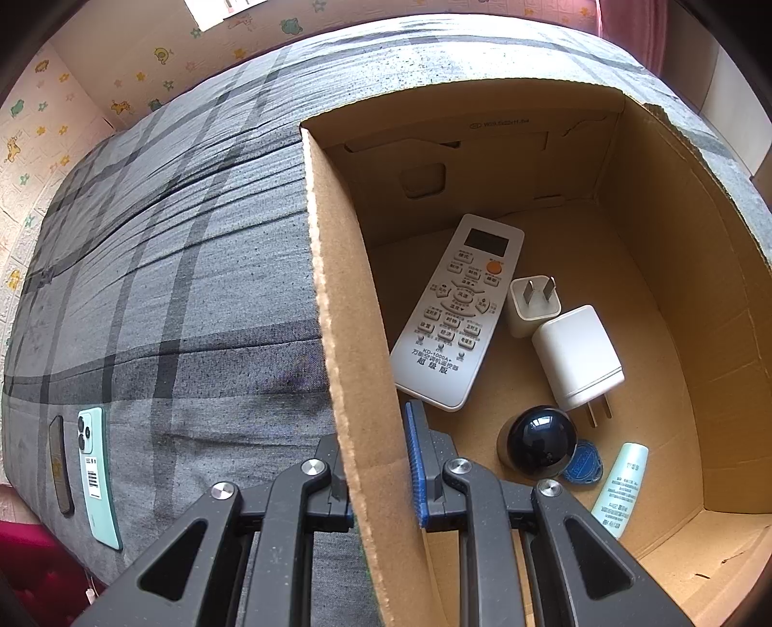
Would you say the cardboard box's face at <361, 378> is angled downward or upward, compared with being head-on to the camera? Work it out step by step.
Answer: Normal (right, down, forward): x=0.90, y=-0.36, z=-0.26
Result: upward
